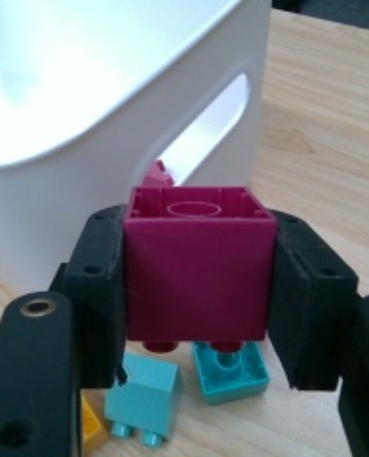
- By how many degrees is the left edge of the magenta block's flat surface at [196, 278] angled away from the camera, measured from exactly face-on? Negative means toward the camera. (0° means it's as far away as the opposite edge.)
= -3
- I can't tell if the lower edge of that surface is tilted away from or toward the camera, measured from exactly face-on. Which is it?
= Away.
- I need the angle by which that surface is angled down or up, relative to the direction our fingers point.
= 0 degrees.
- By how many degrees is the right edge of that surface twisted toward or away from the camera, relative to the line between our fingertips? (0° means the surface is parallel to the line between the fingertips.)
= 2 degrees toward.
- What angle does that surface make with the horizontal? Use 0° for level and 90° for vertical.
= 53 degrees.
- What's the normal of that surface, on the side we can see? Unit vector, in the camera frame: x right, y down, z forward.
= (0.02, 0.29, -0.96)
